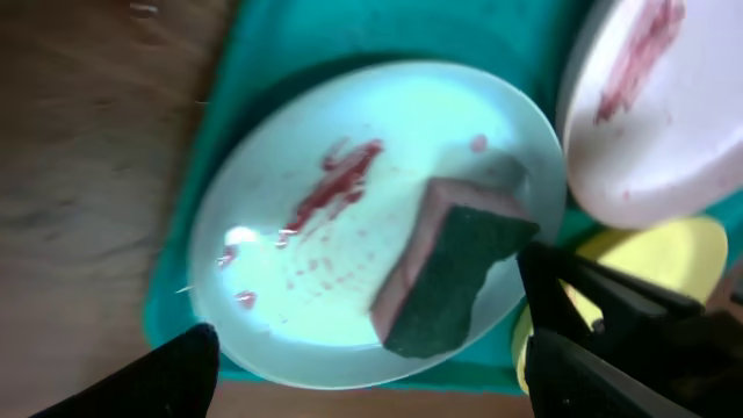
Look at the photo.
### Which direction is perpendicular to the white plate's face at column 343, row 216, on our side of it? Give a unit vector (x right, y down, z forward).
(0.29, 0.51, -0.81)

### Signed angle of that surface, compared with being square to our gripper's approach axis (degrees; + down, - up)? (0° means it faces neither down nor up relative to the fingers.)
6

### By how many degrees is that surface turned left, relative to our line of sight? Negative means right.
-15

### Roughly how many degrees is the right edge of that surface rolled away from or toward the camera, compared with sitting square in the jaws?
Away by 17 deg

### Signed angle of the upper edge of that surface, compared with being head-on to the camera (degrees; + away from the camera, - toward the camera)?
-32

